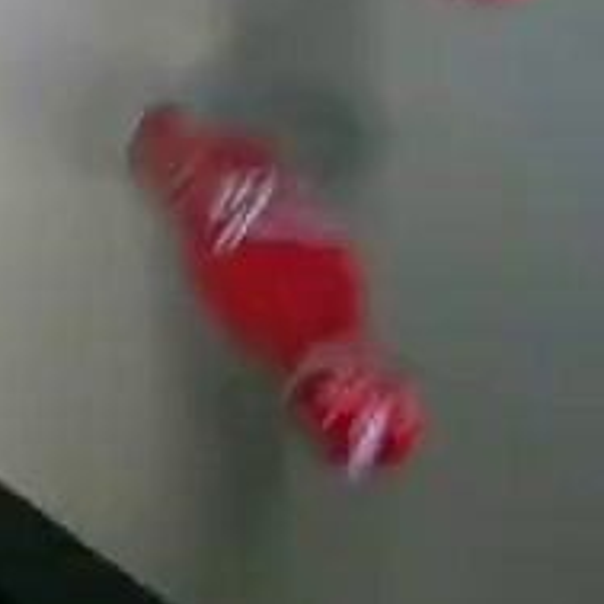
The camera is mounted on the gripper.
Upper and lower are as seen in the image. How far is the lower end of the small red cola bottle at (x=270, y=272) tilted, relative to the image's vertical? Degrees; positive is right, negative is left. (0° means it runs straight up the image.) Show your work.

Ends: lower (x=386, y=468); upper (x=169, y=99)
Result: 30

